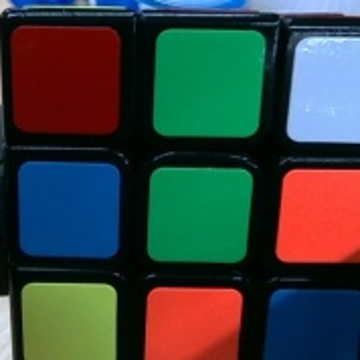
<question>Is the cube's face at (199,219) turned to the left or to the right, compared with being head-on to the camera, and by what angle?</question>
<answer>6° right</answer>
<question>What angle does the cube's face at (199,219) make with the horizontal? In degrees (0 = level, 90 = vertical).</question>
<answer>53°</answer>
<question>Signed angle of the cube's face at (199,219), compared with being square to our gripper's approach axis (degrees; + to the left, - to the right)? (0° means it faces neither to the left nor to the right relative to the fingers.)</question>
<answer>3</answer>
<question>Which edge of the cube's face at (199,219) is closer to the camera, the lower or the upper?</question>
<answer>upper</answer>
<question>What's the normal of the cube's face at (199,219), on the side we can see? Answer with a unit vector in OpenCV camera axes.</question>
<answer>x=0.05, y=0.31, z=-0.95</answer>
